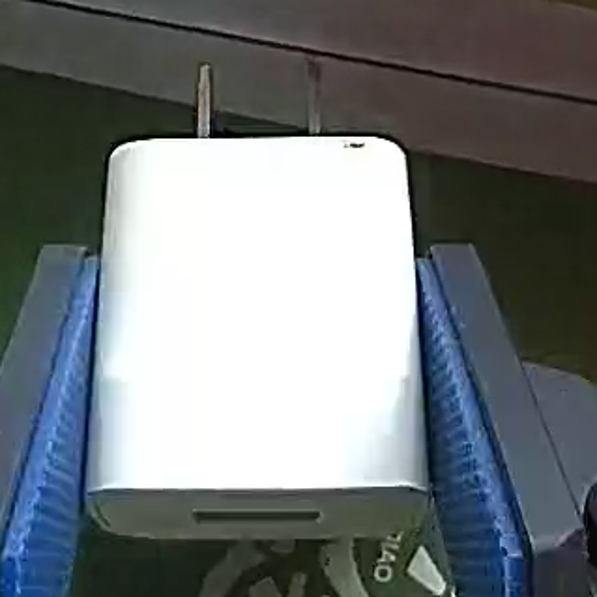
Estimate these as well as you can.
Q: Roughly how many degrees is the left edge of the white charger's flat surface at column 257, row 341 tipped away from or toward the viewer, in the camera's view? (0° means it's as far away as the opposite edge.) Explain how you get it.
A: Normal (right, down, forward): x=0.01, y=-0.38, z=-0.93
Result: Away from the viewer by 1°.
